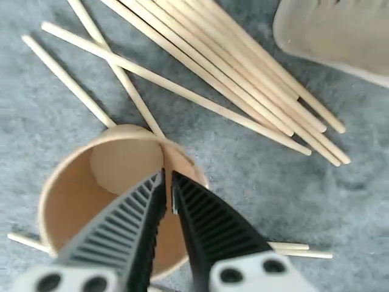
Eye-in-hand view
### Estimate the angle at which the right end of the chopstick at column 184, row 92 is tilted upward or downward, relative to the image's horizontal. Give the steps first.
Ends: right column 310, row 153; left column 42, row 24
Result: Downward by 26°

